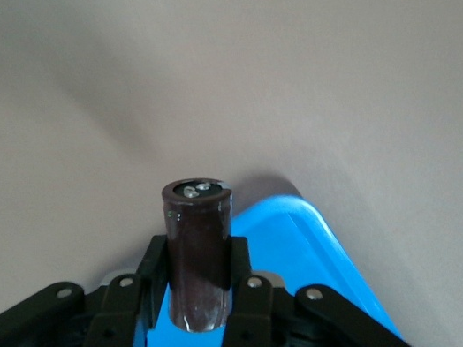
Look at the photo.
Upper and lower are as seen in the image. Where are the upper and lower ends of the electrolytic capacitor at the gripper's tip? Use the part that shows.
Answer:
(197, 178) and (198, 332)
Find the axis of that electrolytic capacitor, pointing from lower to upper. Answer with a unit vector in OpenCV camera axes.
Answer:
[0.02, -0.96, -0.28]
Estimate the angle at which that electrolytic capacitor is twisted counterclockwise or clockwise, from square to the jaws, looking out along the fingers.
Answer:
2 degrees CW
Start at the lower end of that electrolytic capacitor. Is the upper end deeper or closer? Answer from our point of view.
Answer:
Closer
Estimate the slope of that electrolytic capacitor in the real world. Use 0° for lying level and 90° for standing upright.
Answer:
3 degrees
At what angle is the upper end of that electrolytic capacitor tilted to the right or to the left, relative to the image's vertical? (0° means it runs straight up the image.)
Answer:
0 degrees
